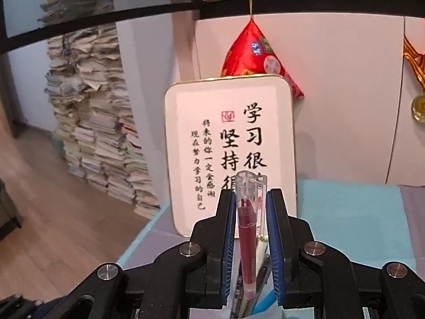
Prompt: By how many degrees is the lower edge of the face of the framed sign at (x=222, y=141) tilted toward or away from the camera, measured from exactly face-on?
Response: away from the camera by 3°

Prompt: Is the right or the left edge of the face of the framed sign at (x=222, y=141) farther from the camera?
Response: the left edge

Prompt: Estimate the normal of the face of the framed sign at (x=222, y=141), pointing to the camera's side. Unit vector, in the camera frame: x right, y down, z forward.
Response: [-0.20, 0.11, -0.97]

